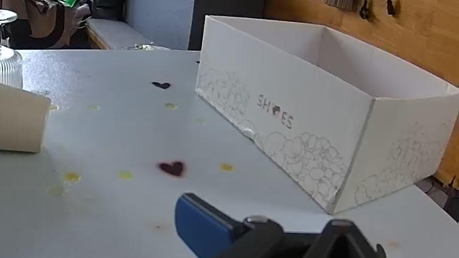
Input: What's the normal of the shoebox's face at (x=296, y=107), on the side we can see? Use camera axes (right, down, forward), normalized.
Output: (-0.84, 0.10, -0.53)
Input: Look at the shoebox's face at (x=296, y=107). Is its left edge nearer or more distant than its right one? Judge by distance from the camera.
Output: More distant.
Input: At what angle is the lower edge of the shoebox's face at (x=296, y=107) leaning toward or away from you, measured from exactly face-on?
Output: Away by 7°.
